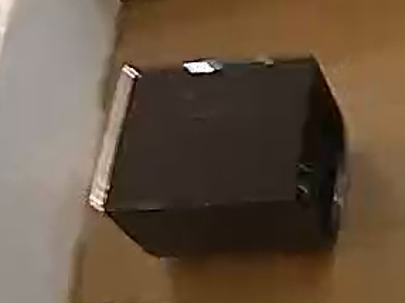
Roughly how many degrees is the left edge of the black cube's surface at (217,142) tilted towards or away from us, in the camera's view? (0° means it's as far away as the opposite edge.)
away by 25°
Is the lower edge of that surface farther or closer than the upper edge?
closer
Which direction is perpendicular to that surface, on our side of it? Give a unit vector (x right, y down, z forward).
x=-0.39, y=-0.46, z=-0.80
